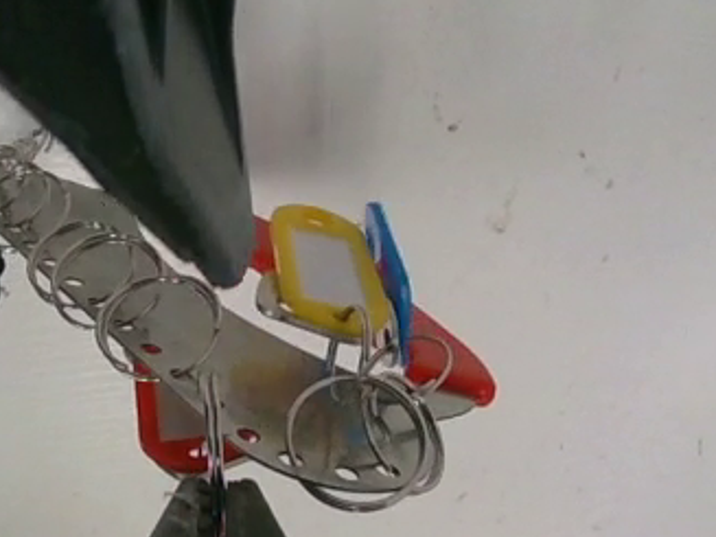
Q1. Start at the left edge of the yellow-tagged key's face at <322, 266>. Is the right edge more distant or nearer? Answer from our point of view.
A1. More distant.

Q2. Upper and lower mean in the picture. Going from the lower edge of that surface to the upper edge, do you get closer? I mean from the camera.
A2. No.

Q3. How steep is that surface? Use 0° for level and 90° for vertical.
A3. 83°.

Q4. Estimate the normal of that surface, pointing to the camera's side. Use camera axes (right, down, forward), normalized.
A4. (0.33, -0.81, -0.49)

